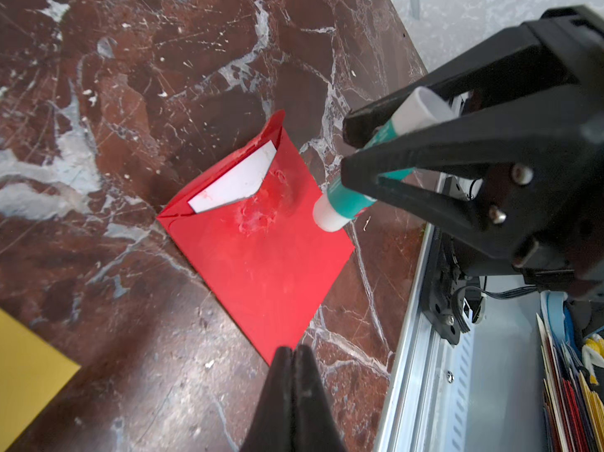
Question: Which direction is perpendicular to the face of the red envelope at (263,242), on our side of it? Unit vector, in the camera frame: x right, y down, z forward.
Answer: x=0.68, y=-0.13, z=-0.72

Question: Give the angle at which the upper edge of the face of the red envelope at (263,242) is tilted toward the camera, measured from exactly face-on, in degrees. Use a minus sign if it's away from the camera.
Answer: -6

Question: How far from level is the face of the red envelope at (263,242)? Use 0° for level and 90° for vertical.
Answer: 3 degrees

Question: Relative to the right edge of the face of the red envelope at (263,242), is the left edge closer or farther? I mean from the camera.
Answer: closer

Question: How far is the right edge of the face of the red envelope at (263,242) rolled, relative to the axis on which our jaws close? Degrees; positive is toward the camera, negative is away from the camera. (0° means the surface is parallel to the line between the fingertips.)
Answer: -42

